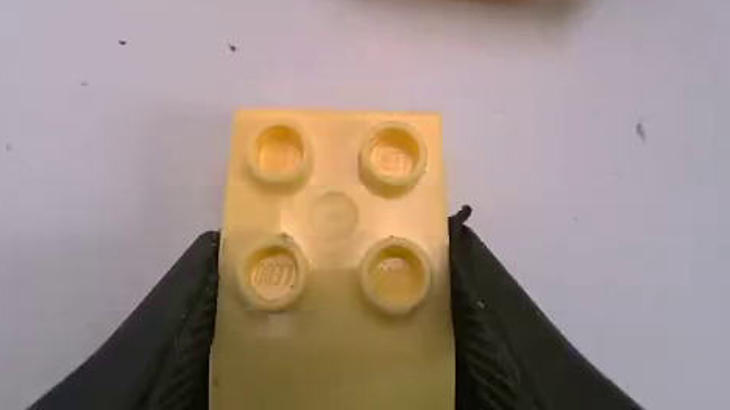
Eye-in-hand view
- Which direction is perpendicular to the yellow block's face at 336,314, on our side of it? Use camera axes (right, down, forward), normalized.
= x=0.05, y=-0.12, z=-0.99
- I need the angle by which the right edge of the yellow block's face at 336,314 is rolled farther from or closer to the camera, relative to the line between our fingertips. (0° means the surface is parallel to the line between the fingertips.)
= 0 degrees
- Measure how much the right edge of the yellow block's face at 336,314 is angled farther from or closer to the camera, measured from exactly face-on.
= 0 degrees
